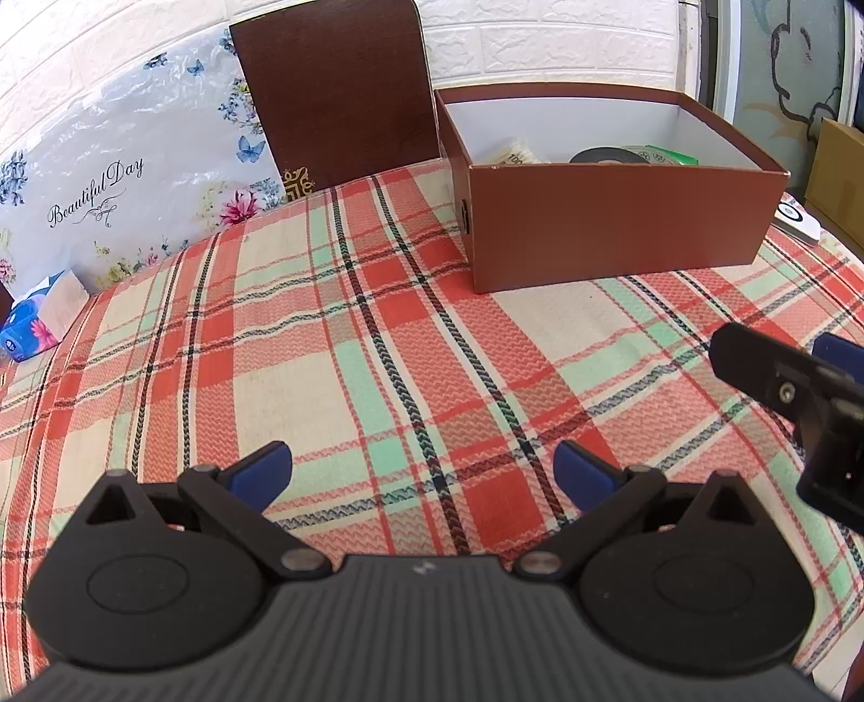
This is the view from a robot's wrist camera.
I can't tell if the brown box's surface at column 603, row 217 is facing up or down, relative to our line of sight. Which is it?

Down

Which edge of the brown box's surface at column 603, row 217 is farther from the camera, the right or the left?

The right edge

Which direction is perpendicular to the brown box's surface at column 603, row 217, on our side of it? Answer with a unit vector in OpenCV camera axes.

(0.09, 0.81, -0.58)

